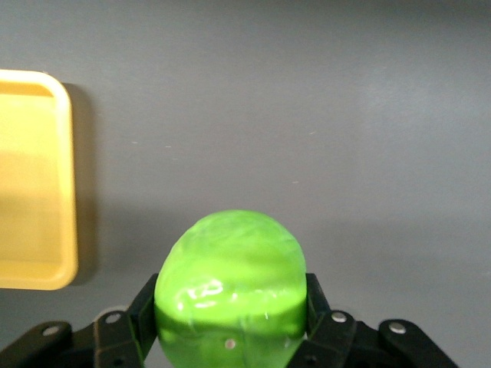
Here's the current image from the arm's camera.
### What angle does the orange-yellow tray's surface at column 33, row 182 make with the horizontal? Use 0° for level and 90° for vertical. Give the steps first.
Normal (right, down, forward): (-0.01, 0.15, -0.99)
Up: (0.00, 0.15, -0.99)
Result: 1 deg.

